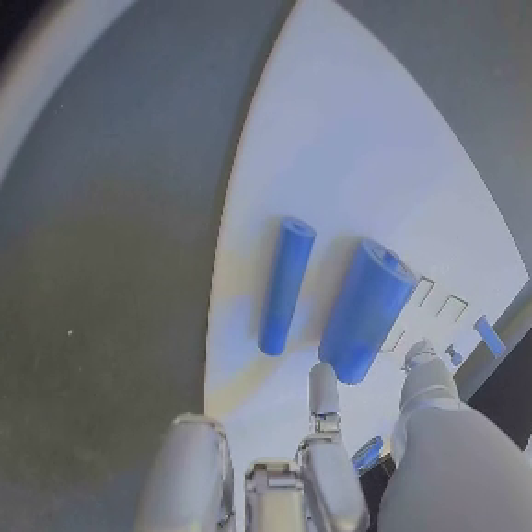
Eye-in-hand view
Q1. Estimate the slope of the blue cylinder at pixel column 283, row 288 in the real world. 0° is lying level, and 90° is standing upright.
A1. 0 degrees

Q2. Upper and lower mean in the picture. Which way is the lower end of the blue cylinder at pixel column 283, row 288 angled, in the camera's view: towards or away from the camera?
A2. away from the camera

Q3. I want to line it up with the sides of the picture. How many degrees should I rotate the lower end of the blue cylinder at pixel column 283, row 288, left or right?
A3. turn it right by 14 degrees

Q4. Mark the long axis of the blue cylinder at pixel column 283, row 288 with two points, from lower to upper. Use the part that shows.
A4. column 268, row 354 and column 302, row 221

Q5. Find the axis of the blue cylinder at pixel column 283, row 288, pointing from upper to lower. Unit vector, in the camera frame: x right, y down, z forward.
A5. [-0.22, 0.87, 0.44]

